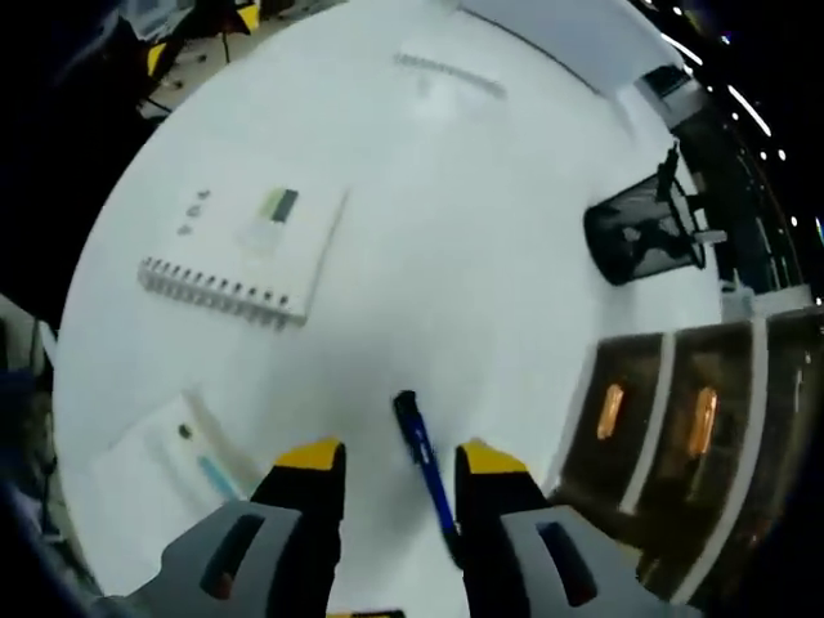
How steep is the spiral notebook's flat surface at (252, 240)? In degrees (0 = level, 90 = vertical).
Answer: 1 deg
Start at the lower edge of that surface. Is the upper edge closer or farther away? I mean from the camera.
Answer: farther away
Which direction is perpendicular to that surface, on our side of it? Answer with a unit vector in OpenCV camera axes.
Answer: (0.27, -0.18, -0.95)
